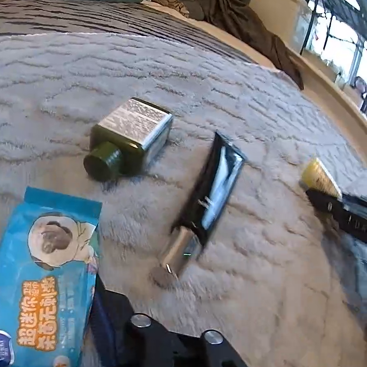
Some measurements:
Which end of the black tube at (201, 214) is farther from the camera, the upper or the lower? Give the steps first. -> Ends: upper (233, 140); lower (159, 284)
Axis, lower to upper (right, down, forward): x=0.37, y=-0.54, z=0.75
Result: The upper end.
